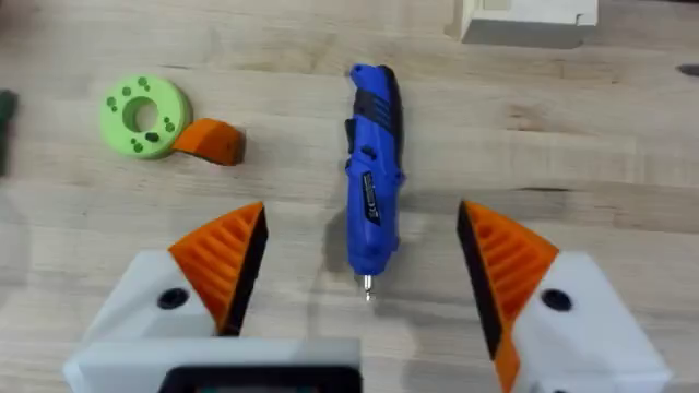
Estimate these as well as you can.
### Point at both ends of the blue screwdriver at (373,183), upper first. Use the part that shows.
(380,65) and (366,300)

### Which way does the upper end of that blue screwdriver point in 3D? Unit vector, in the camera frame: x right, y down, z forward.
(0.07, -0.99, 0.11)

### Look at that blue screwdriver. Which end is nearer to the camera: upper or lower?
The lower end.

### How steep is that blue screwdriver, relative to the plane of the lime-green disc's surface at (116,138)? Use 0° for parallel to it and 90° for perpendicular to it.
3°.

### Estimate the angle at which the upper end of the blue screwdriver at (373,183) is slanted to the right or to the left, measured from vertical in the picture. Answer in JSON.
{"direction": "right", "degrees": 3}

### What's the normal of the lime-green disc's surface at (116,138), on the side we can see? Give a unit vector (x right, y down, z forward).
(-0.06, -0.06, -1.00)

